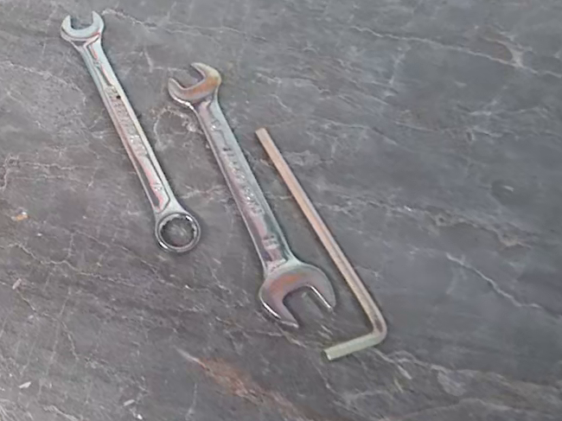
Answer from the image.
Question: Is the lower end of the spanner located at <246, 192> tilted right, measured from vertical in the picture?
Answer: Yes

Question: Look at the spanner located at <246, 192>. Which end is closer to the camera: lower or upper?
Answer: Lower

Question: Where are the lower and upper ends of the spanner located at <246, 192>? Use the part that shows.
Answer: <307, 324> and <187, 66>

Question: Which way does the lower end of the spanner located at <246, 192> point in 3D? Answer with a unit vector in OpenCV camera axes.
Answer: [0.38, 0.85, -0.38]

